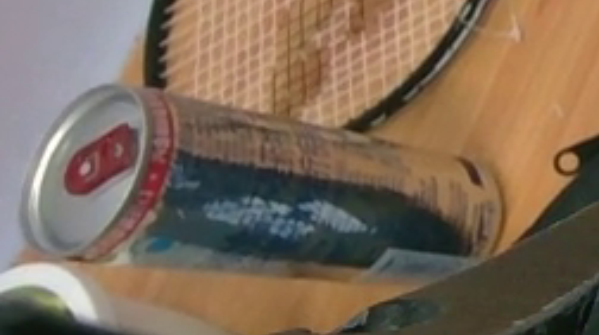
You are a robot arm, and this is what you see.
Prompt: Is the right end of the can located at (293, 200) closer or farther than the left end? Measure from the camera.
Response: farther

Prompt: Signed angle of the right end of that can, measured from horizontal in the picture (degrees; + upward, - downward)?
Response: -8

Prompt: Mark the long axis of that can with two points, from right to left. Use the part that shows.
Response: (501, 230) and (33, 165)

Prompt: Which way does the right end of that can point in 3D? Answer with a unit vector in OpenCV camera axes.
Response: (0.82, 0.21, 0.53)

